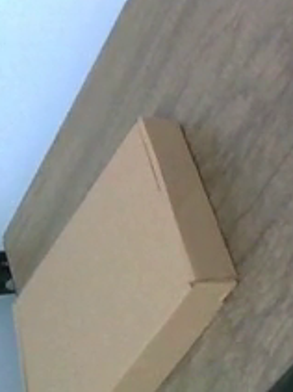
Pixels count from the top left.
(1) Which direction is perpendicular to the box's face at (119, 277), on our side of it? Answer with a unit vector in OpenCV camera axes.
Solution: [-0.87, -0.05, -0.50]
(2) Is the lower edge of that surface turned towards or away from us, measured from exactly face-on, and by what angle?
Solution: 0 degrees
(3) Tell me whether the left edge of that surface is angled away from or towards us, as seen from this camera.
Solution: Away from us
